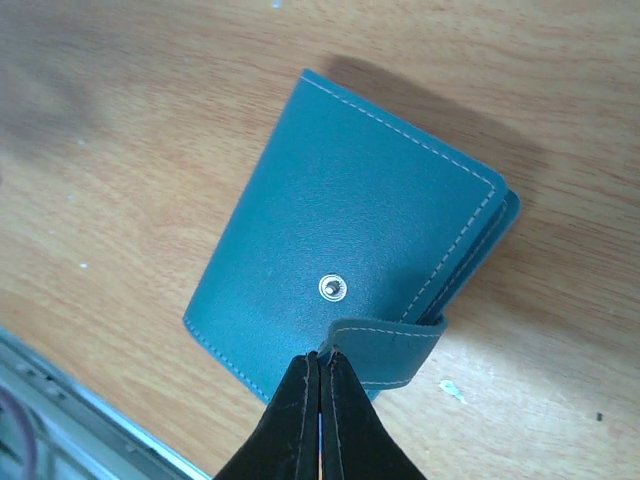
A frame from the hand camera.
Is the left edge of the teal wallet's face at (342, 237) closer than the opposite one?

no

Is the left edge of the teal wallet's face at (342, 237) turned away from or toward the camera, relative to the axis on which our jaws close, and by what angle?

26° away

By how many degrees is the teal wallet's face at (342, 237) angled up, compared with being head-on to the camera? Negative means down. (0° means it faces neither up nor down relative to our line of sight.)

-4

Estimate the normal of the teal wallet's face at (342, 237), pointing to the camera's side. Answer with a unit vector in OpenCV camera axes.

[-0.45, 0.07, -0.89]

